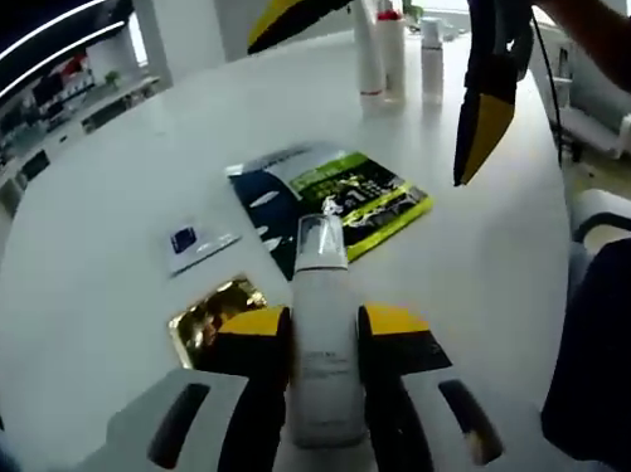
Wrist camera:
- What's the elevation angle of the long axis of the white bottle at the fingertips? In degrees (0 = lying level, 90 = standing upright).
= 3°.
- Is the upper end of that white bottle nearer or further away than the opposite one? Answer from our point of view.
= Further away.
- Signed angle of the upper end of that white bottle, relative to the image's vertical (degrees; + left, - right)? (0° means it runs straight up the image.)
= 1
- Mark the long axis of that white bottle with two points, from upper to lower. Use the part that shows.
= (321, 214) and (327, 447)
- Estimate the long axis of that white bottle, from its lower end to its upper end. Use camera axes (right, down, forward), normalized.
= (0.00, -0.77, 0.63)
